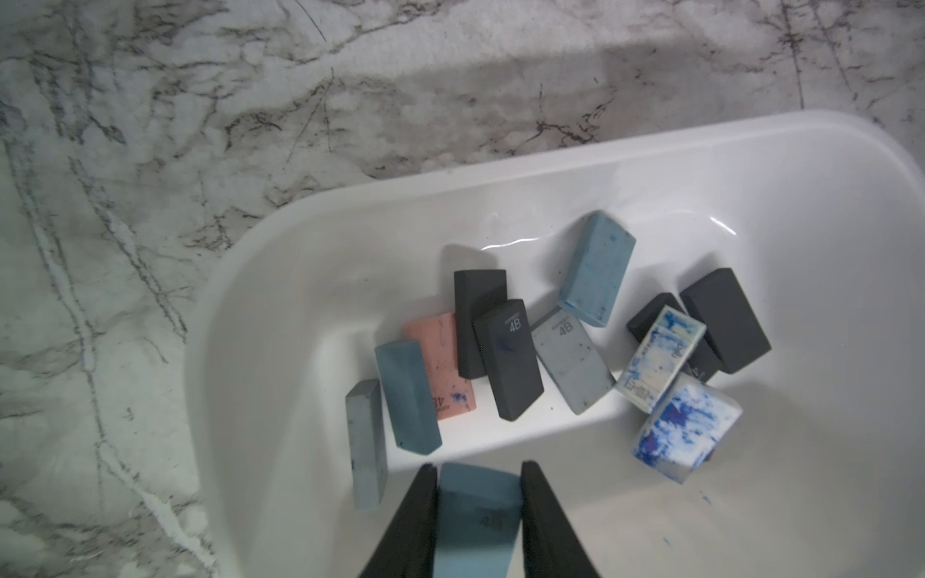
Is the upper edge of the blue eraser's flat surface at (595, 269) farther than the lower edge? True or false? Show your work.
Normal (right, down, forward): [0.03, -0.15, -0.99]
Result: True.

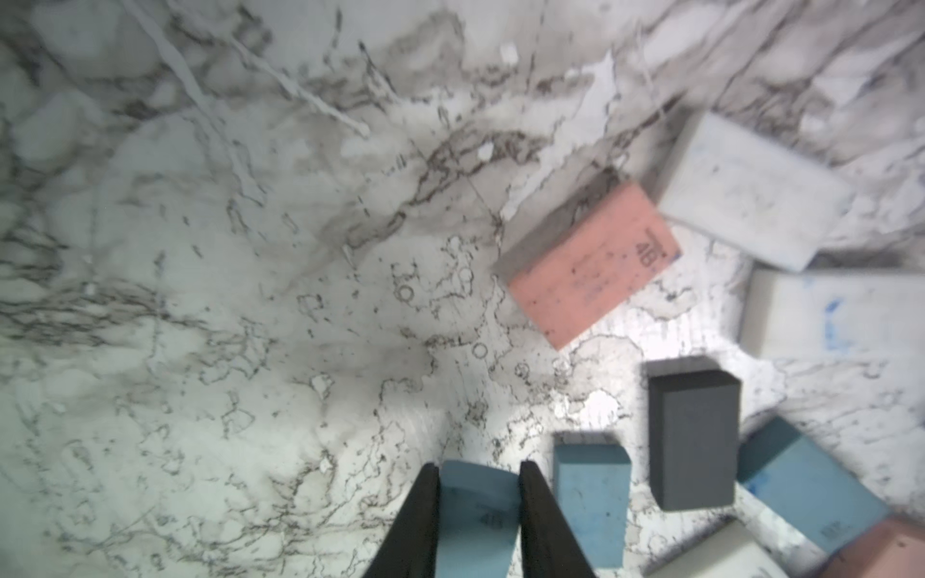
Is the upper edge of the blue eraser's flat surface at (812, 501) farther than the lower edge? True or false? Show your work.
Normal (right, down, forward): [-0.05, 0.28, -0.96]
Result: False.

